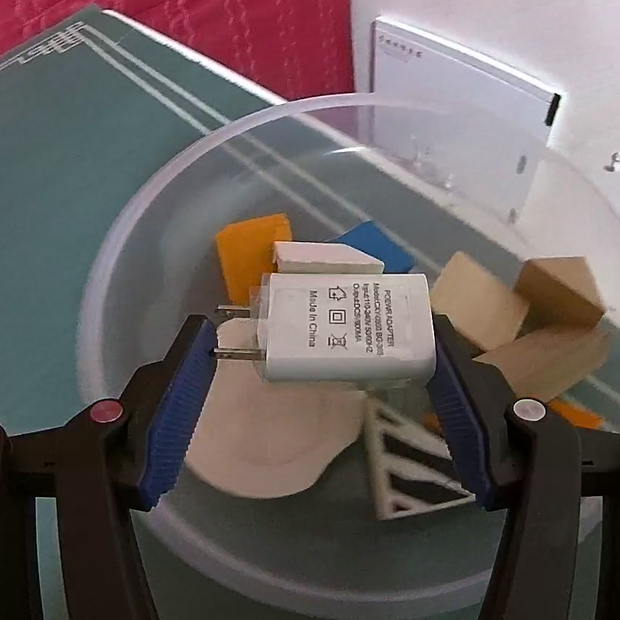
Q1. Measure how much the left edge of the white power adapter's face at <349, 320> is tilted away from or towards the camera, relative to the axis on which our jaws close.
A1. towards by 1°

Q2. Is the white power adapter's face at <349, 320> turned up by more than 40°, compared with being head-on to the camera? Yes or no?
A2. no

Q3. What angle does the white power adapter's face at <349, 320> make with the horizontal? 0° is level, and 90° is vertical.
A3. 5°

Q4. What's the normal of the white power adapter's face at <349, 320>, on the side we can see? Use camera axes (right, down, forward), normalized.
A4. [0.00, -0.43, -0.90]

